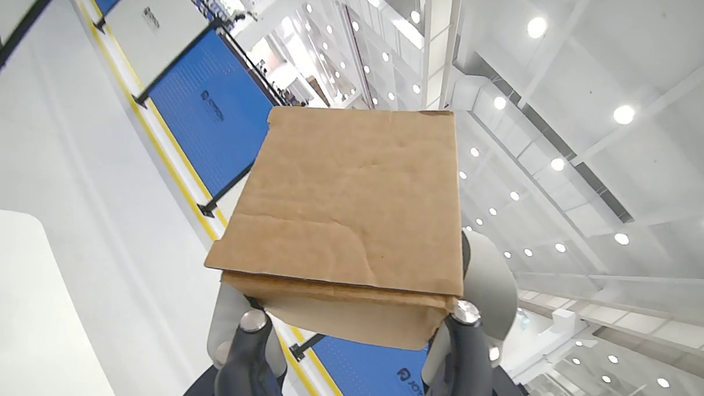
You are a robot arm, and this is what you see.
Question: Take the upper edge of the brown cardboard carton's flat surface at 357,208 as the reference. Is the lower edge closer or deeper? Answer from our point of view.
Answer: Closer

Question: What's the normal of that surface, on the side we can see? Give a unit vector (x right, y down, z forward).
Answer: (-0.08, -0.56, -0.83)

